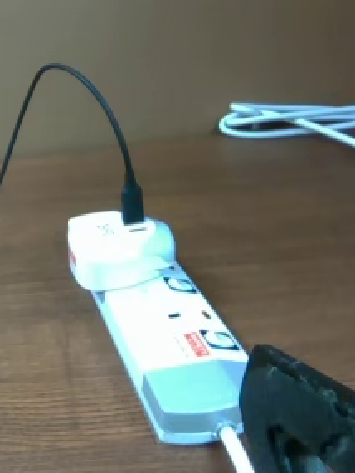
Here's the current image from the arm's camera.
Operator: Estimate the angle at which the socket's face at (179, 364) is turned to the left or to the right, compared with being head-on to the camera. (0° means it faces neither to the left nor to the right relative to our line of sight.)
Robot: right by 8°
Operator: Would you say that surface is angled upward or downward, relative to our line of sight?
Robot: up
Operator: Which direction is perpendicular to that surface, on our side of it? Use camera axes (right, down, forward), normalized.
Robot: (0.07, -0.83, -0.56)
